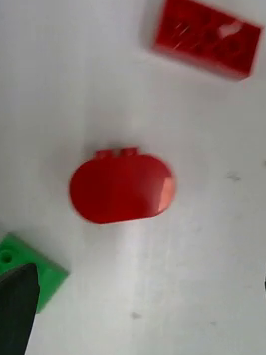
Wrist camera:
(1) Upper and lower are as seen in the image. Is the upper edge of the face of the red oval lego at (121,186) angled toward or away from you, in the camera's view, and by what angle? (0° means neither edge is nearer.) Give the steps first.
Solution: Normal (right, down, forward): (0.17, 0.03, -0.98)
Result: 3° toward
